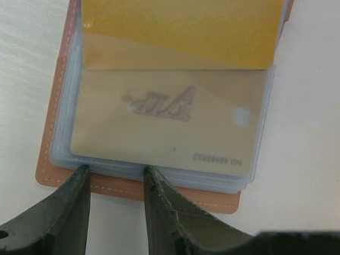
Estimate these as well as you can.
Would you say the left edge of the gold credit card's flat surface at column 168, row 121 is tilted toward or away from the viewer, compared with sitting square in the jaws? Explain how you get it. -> Normal (right, down, forward): [0.34, 0.13, -0.93]
Line between the fingertips: [0.99, 0.00, 0.15]
Result: Toward the viewer.
